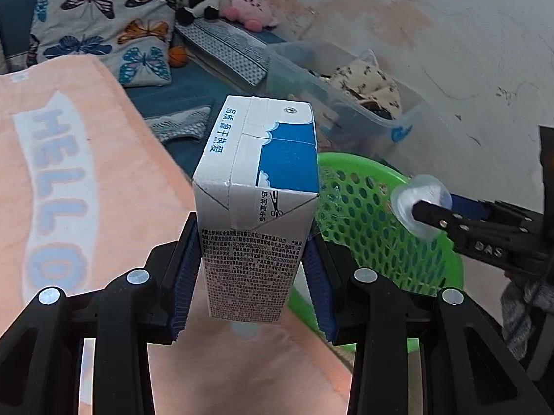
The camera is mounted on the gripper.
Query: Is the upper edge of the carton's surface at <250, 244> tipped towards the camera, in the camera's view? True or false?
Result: True
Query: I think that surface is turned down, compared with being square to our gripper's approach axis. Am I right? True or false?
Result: True
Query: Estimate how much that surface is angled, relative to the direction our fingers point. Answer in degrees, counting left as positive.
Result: 8
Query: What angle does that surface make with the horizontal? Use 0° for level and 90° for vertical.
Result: 85°
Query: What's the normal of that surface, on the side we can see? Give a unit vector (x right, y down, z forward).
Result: [-0.05, 0.69, -0.73]
